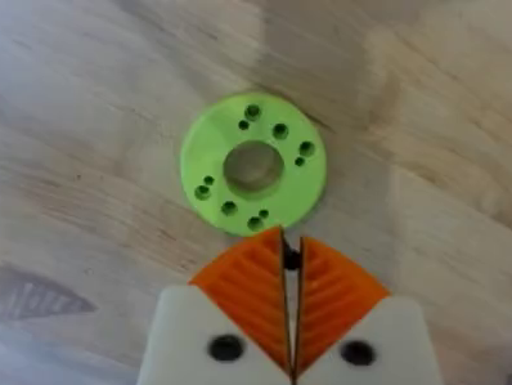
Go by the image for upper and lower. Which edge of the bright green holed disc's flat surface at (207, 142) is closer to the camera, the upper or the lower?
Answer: Upper.
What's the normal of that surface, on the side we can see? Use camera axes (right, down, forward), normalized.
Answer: (0.03, 0.35, -0.94)
